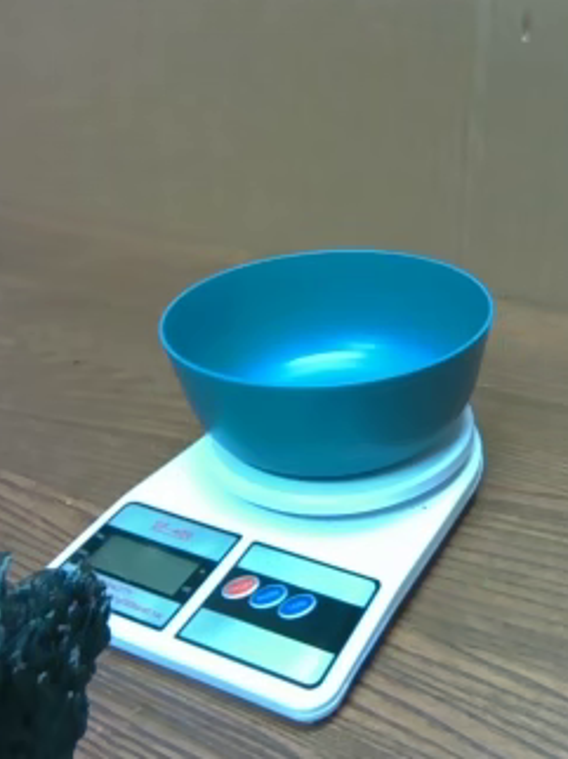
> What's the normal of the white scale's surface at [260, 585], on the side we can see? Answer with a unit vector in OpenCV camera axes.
(-0.15, -0.82, -0.55)
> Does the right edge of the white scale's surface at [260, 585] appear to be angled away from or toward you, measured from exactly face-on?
toward
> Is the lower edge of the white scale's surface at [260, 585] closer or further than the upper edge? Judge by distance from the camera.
closer
